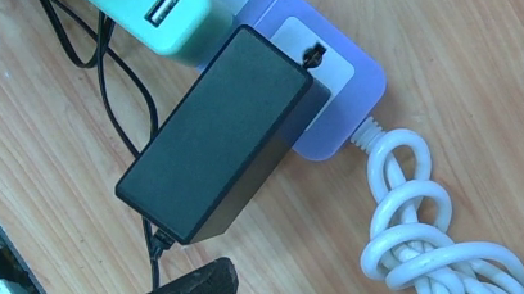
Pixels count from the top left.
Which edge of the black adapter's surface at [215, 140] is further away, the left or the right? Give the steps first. Normal (right, down, forward): (-0.19, 0.00, -0.98)
Result: the left edge
